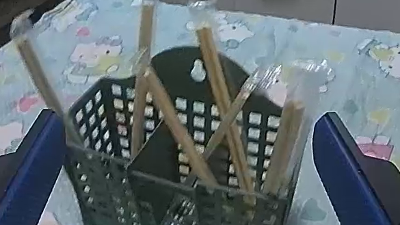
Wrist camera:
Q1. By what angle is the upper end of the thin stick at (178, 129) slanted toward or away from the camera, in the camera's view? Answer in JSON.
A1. {"direction": "toward", "degrees": 29}

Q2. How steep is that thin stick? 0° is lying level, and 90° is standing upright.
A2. 66°

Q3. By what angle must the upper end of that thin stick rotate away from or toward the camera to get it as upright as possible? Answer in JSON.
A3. {"turn": "toward", "degrees": 11}

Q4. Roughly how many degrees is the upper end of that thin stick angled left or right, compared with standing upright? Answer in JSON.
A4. {"direction": "left", "degrees": 22}

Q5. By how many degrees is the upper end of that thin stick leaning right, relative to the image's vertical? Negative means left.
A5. -29

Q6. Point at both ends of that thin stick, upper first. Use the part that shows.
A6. (145, 69) and (212, 189)

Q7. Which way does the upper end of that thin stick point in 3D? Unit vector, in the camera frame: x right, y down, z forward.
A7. x=-0.41, y=-0.79, z=-0.45

